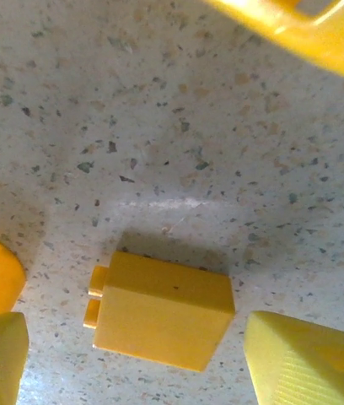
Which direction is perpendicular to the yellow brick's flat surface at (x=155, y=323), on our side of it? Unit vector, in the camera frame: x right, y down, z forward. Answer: [-0.04, 0.50, -0.87]
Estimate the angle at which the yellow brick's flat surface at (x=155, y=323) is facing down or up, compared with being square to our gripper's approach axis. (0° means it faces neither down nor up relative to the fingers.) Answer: down by 4°
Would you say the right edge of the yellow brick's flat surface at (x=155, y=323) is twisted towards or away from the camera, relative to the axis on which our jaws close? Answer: towards the camera
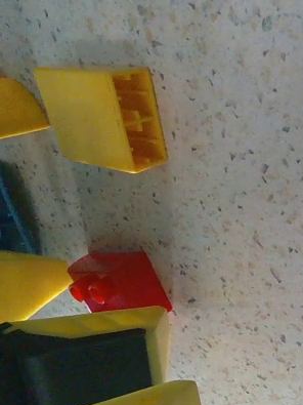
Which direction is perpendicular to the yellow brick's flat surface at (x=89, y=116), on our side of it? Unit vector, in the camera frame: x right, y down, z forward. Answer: [-0.74, 0.37, -0.57]
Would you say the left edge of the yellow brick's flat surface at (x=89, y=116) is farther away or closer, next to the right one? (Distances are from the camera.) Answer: farther away
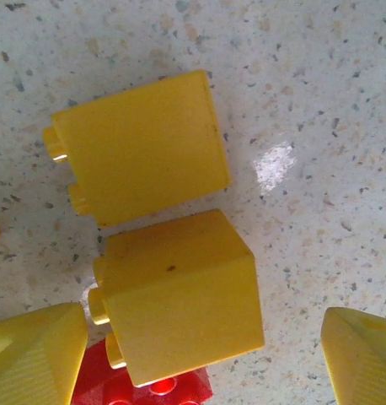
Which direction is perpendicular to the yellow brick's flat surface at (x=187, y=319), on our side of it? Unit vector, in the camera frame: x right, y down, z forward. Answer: [0.18, 0.34, -0.92]
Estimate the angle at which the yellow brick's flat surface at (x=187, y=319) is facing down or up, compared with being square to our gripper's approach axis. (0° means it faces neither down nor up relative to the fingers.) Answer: up by 7°
